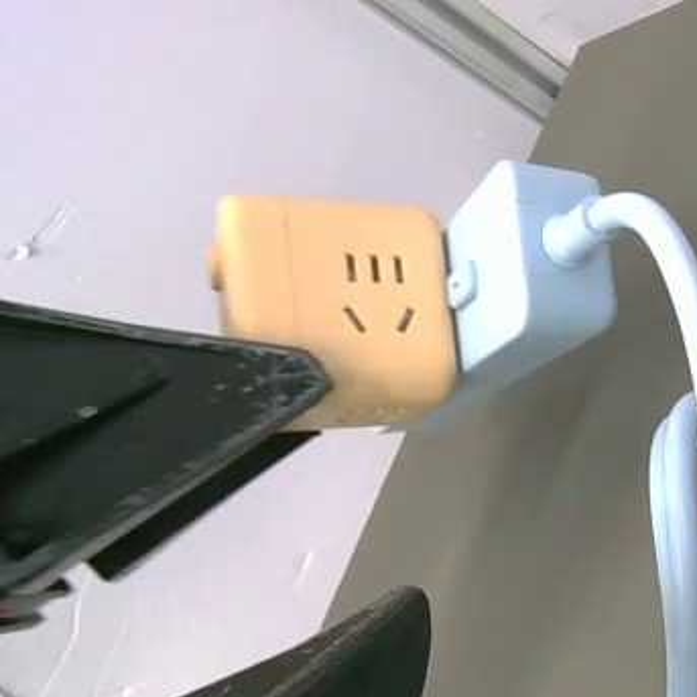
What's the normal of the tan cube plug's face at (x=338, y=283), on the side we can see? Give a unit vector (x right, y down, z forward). [0.09, -0.27, -0.96]
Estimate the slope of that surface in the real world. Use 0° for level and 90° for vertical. 77°
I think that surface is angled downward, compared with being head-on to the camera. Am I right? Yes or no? No
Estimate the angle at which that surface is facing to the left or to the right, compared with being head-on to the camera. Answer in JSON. {"direction": "right", "degrees": 5}
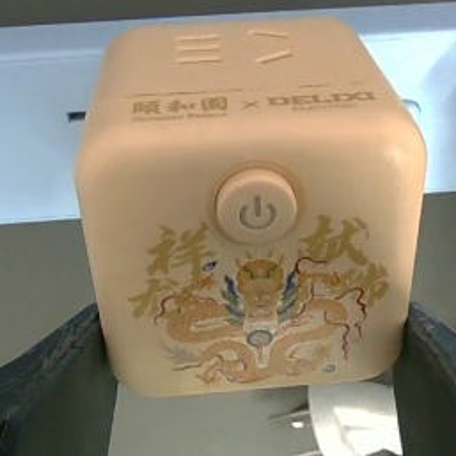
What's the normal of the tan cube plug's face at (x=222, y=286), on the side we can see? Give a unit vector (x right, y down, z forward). [0.06, 0.47, -0.88]
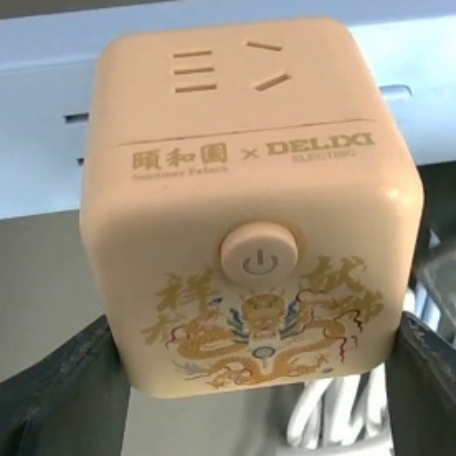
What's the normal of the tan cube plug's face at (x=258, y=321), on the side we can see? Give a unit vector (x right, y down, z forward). [0.11, 0.57, -0.81]
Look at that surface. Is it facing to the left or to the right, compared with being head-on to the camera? Right
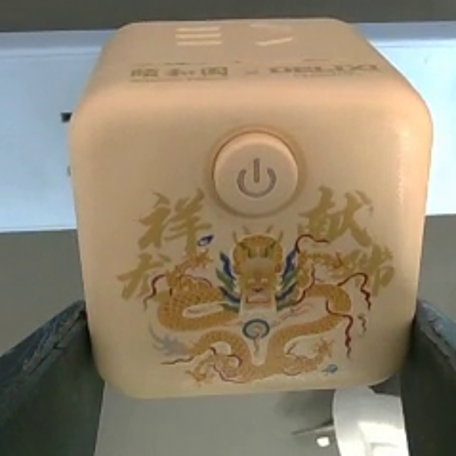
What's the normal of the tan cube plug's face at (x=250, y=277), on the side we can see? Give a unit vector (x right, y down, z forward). [0.03, 0.36, -0.93]
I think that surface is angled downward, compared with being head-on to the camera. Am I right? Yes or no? Yes
